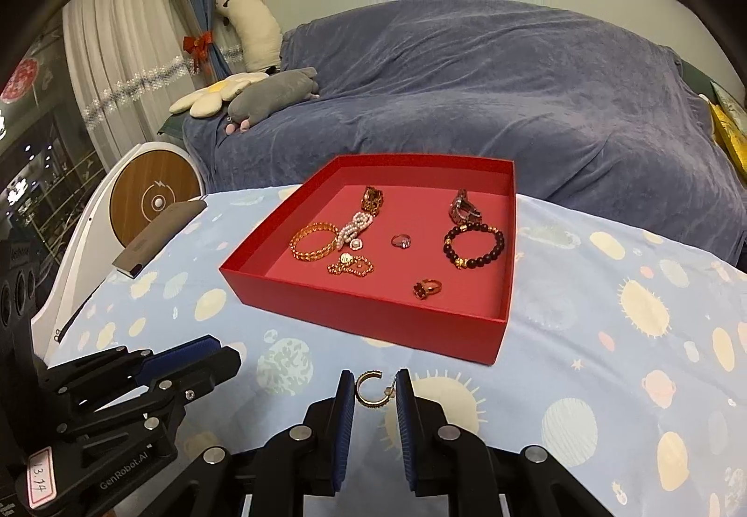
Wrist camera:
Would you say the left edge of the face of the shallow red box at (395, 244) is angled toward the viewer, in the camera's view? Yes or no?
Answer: No
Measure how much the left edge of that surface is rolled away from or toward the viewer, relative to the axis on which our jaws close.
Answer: 11° away
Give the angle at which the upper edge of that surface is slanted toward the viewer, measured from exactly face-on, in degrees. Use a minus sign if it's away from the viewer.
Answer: -52
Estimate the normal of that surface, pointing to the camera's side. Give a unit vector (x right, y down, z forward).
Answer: x=-0.18, y=-0.75, z=-0.64
